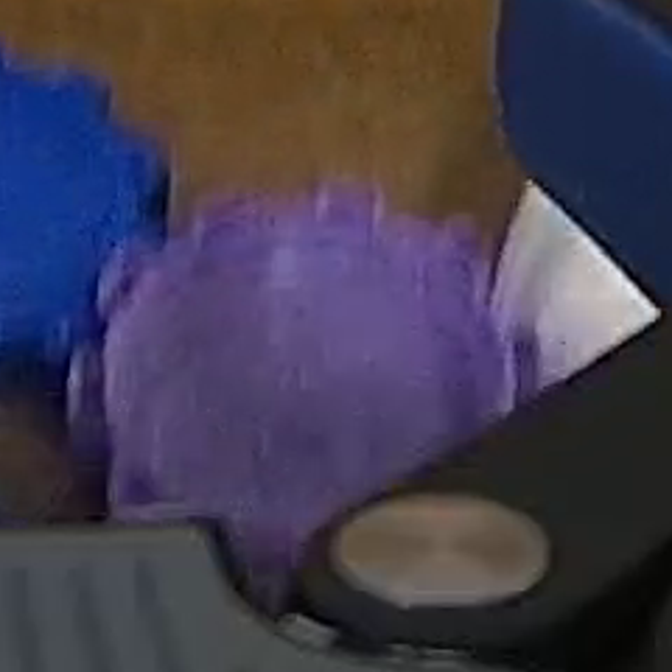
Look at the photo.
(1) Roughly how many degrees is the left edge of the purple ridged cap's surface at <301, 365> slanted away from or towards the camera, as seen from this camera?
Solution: Towards by 7°.
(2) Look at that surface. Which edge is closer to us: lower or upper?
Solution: Lower.
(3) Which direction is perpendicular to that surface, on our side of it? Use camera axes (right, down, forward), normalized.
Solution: x=0.11, y=-0.53, z=-0.84
